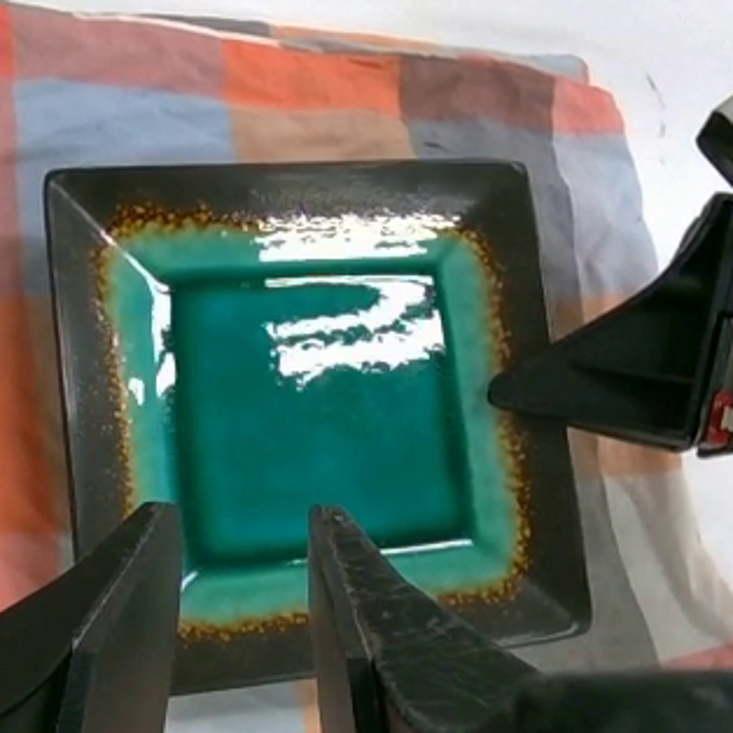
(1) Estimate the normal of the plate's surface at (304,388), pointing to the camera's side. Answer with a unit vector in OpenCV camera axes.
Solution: x=0.29, y=-0.16, z=-0.95
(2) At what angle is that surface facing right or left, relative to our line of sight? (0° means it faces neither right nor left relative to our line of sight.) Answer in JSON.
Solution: {"direction": "right", "degrees": 13}
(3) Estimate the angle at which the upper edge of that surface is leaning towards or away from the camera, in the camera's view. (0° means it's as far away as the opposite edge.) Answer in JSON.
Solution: {"direction": "away", "degrees": 8}
